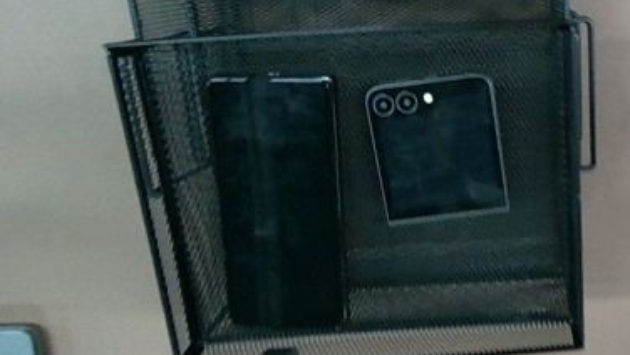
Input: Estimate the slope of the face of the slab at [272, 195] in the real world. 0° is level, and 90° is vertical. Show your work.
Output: Normal (right, down, forward): [-0.24, 0.16, -0.96]
Up: [-0.27, 0.30, -0.91]
Result: 9°.
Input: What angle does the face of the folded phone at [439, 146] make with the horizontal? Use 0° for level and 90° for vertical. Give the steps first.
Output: Normal (right, down, forward): [-0.23, 0.32, -0.92]
Up: [-0.27, 0.30, -0.91]
Result: 3°.
